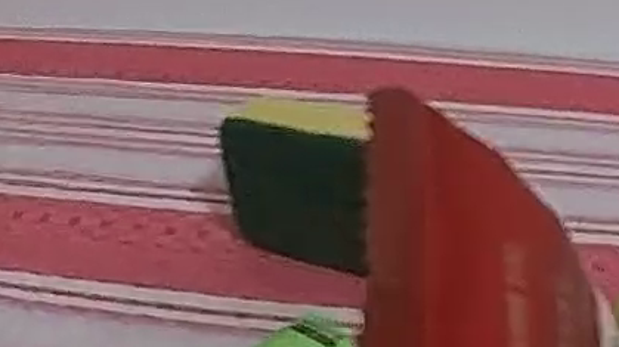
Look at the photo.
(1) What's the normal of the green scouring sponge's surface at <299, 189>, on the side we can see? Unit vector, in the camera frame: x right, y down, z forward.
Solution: [-0.46, 0.46, -0.76]
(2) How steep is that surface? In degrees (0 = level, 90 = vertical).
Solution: 90 deg
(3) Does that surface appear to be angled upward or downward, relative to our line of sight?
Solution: Downward
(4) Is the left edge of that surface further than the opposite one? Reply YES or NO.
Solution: YES
